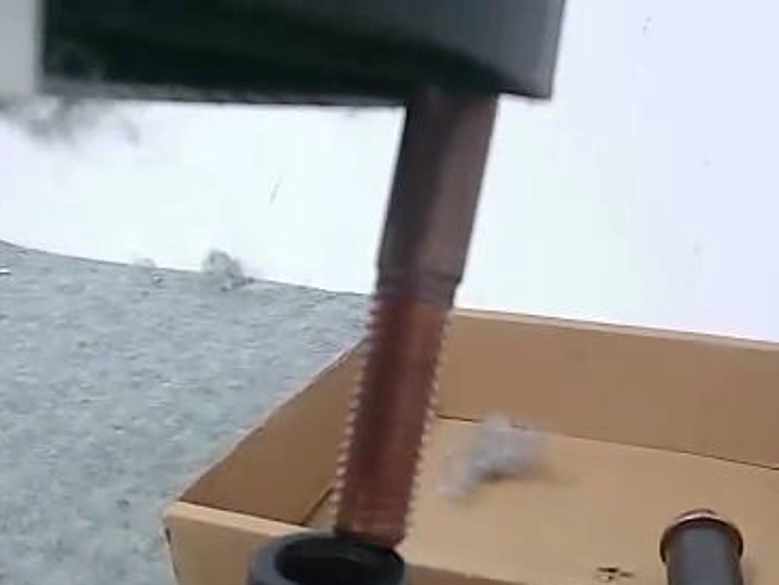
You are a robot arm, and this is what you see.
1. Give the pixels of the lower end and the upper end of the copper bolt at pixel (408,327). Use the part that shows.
(367,542) and (453,88)
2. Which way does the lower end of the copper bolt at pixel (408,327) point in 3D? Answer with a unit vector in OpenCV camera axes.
x=-0.18, y=0.98, z=0.12
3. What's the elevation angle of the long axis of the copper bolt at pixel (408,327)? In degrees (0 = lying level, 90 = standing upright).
74 deg.
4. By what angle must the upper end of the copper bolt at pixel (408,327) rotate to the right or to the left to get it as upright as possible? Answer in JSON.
{"turn": "left", "degrees": 13}
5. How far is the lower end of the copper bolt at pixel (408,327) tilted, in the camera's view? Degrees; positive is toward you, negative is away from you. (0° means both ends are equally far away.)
-9
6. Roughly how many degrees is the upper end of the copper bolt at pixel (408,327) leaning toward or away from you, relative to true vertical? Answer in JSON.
{"direction": "away", "degrees": 11}
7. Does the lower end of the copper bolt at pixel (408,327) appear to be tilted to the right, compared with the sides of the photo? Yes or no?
No.
